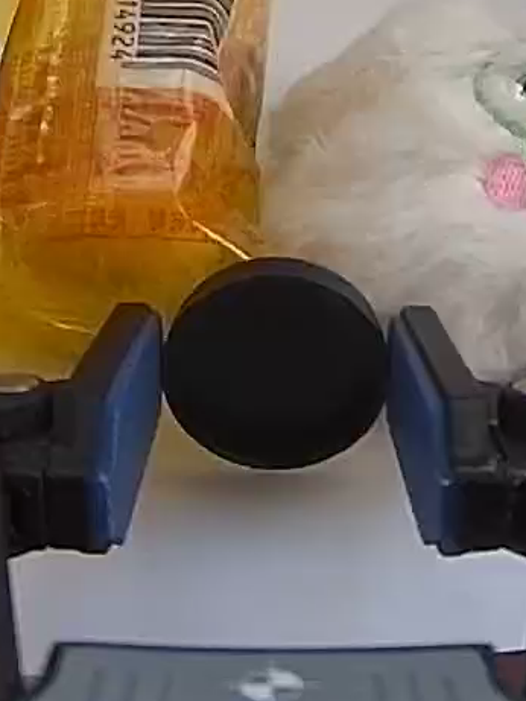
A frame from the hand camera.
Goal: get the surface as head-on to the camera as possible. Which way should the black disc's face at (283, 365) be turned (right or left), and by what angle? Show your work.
Normal (right, down, forward): [-0.07, 0.29, -0.95]
Result: Turn it right by 3°

